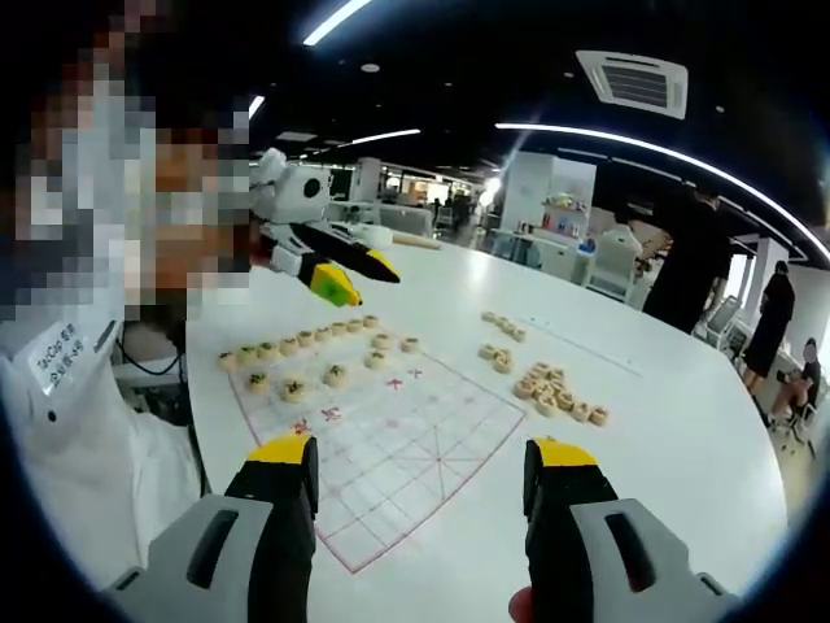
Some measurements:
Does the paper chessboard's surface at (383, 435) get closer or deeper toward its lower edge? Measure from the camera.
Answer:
closer
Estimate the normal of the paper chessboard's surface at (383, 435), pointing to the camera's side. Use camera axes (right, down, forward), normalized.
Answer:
x=0.12, y=-0.91, z=-0.40
